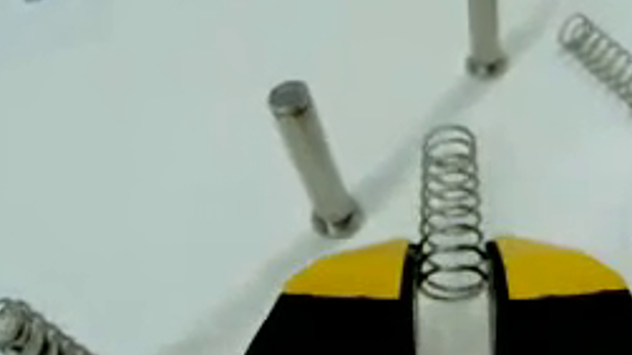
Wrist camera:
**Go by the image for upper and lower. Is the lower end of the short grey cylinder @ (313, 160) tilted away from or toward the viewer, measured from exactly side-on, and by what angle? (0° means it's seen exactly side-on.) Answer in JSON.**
{"direction": "away", "degrees": 48}

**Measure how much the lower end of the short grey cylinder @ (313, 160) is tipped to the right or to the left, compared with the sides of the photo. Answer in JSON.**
{"direction": "right", "degrees": 22}

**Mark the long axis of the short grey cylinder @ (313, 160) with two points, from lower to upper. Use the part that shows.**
(345, 236) and (284, 83)

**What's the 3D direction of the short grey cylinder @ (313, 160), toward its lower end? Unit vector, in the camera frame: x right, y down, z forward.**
(0.24, 0.62, 0.75)

